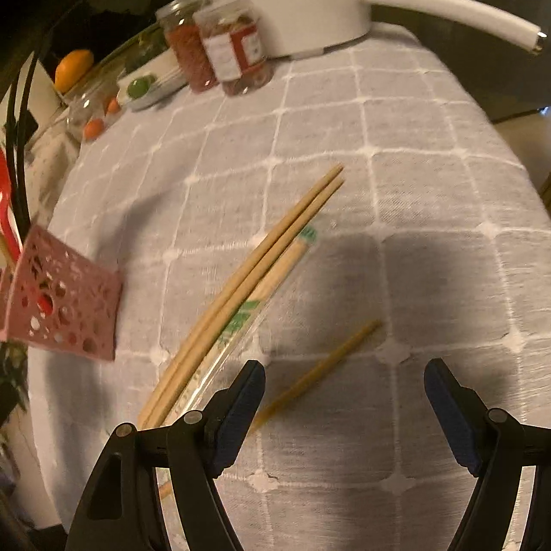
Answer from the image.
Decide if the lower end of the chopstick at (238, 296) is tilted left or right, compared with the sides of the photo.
left
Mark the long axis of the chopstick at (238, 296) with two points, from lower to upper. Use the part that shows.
(148, 431) and (348, 172)
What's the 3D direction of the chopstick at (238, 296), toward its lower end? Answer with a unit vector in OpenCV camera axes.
(-0.63, 0.77, -0.12)
